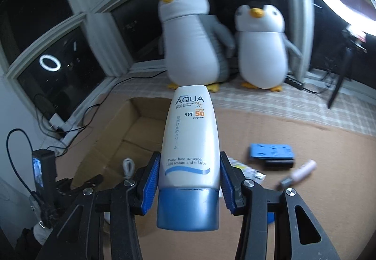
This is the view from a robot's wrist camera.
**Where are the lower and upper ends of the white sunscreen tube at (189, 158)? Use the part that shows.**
(188, 231) and (190, 84)

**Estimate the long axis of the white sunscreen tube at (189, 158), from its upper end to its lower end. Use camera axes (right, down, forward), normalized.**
[-0.02, 0.85, -0.52]

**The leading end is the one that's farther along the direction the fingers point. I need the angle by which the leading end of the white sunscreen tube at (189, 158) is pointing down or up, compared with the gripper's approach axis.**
Up by 39 degrees.

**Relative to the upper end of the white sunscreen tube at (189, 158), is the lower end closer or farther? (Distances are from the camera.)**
Closer.

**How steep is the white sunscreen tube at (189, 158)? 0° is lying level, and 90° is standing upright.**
6 degrees.

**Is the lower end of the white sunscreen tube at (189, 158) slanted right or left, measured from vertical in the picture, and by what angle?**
Left by 1 degree.

